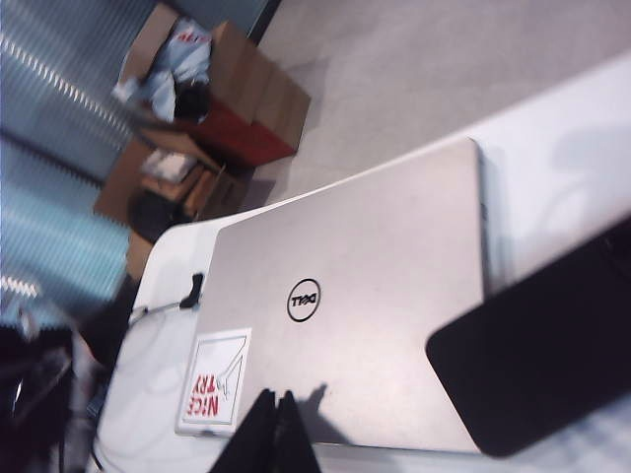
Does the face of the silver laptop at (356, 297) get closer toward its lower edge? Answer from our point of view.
Yes.
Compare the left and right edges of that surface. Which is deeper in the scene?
Left.
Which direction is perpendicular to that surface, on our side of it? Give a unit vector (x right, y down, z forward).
(-0.66, -0.40, -0.64)
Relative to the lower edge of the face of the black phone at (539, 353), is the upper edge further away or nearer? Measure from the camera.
Further away.
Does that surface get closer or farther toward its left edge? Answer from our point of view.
Farther.
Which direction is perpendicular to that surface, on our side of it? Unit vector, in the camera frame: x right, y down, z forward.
(-0.54, -0.42, -0.73)
